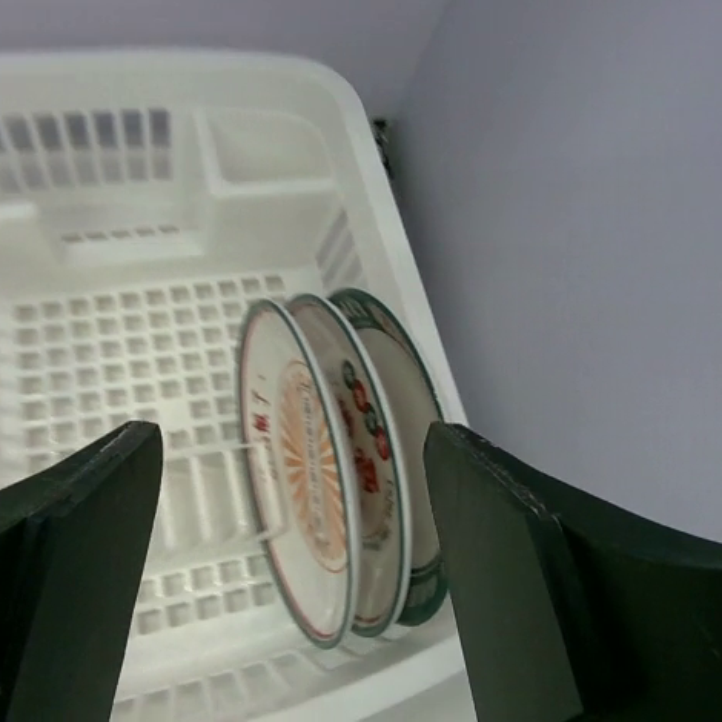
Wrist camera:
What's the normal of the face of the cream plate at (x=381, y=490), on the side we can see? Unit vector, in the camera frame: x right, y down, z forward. [-0.65, 0.13, -0.75]
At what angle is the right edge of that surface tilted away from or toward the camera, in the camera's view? 41 deg toward
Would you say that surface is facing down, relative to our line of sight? yes
